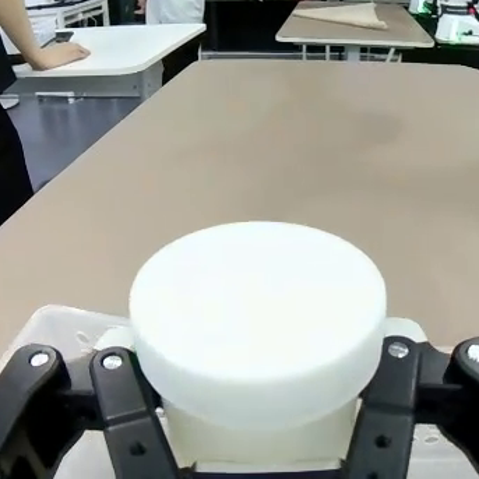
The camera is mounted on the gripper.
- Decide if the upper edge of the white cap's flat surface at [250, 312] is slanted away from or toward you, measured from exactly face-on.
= Away from me
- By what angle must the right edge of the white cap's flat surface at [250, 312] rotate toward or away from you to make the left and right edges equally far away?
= Turn it 5 deg away from me
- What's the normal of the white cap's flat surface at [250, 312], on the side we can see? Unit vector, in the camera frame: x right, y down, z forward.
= (-0.07, -0.84, -0.53)
